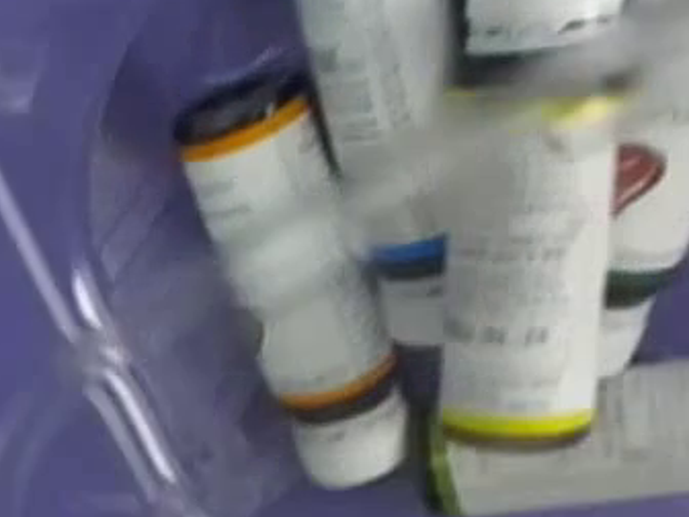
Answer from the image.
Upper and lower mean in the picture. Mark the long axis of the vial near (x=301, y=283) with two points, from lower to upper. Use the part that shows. (x=373, y=480) and (x=229, y=83)
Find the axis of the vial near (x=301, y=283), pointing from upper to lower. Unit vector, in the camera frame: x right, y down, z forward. x=0.31, y=0.87, z=0.38
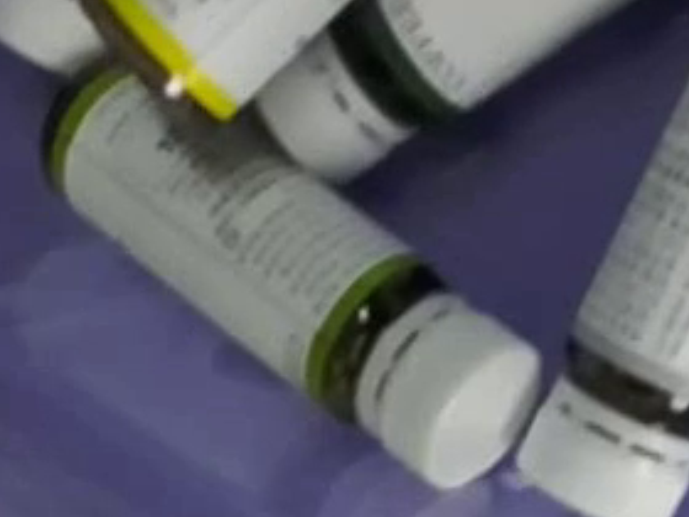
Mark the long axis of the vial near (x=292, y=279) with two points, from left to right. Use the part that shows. (x=55, y=106) and (x=515, y=441)
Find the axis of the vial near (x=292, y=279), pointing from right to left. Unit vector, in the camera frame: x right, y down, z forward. x=-0.72, y=-0.50, z=0.48
